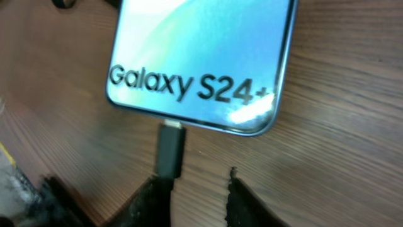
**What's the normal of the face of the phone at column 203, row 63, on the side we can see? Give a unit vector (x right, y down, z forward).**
(-0.40, -0.05, -0.92)

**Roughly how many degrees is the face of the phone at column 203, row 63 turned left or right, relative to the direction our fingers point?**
26° left

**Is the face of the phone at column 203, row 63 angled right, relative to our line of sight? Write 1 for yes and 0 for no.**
0

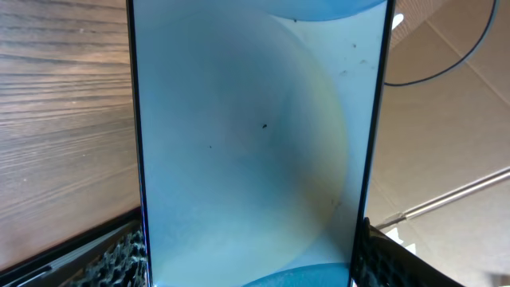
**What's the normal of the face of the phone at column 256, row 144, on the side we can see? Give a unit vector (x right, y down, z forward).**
(-0.03, 0.27, -0.96)

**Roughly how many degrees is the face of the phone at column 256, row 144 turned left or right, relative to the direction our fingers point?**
1° left

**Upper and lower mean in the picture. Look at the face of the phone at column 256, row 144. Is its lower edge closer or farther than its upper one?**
Farther

